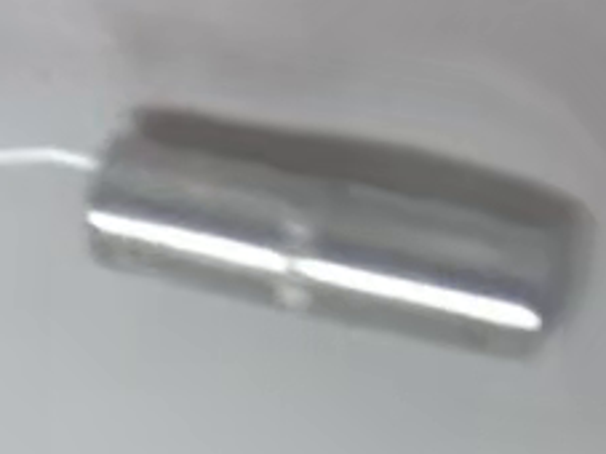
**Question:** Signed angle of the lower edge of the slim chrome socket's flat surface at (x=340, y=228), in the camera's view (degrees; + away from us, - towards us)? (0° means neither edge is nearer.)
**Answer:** 8

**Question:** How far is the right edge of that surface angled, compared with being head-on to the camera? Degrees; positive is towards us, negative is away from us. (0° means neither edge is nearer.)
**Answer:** 11

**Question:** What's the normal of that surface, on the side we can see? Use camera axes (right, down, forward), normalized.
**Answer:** x=-0.21, y=0.14, z=-0.97

